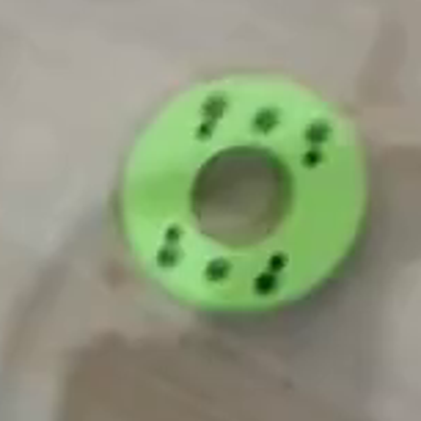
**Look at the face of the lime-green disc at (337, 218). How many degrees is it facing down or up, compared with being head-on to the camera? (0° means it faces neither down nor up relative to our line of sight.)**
2 deg up

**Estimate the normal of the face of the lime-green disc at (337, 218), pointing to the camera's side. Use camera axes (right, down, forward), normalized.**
x=0.06, y=-0.04, z=-1.00

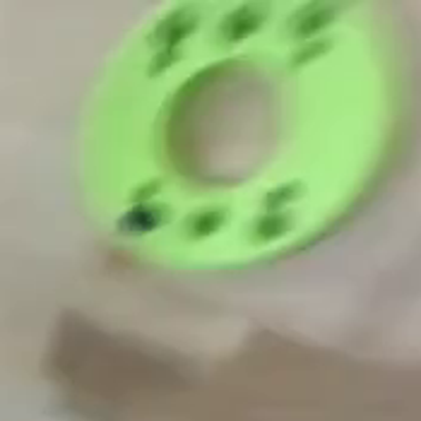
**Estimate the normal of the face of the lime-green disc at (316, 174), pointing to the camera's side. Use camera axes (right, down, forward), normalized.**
x=-0.25, y=0.01, z=-0.97

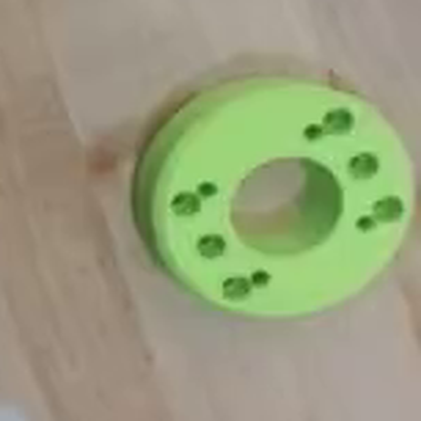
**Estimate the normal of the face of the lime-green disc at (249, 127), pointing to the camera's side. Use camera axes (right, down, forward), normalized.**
x=0.46, y=0.31, z=-0.83

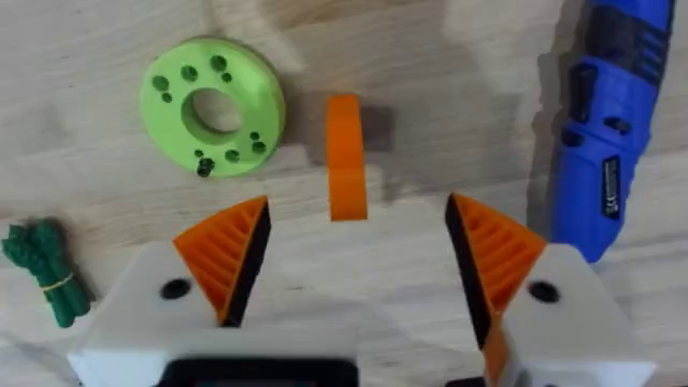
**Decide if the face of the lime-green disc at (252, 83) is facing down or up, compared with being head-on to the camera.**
Down

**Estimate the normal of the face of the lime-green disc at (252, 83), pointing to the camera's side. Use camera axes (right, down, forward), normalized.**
x=0.02, y=0.51, z=-0.86

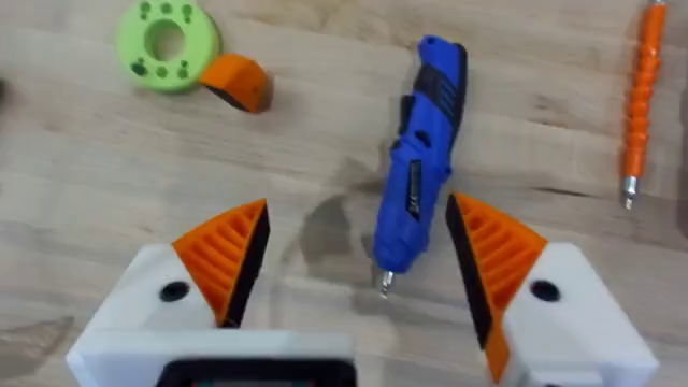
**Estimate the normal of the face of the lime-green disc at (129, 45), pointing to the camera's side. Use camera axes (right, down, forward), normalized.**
x=-0.03, y=0.00, z=-1.00

